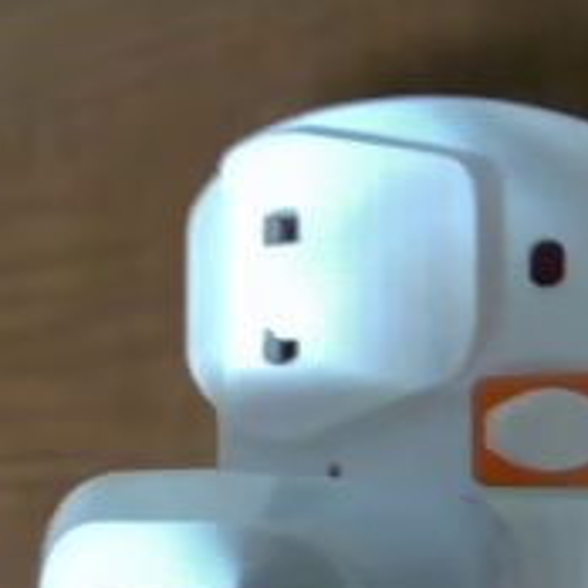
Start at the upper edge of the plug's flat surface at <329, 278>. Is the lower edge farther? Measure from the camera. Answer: no
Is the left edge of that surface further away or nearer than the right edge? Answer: further away
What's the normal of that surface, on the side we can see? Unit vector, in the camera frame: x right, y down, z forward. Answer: [-0.45, -0.22, -0.87]
